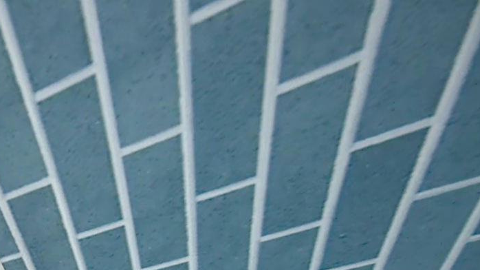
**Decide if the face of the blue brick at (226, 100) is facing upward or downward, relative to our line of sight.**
down

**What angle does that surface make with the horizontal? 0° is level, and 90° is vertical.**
89 deg

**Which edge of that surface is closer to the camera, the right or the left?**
left

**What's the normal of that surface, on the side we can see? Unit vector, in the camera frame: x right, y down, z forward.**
x=0.24, y=0.66, z=-0.72

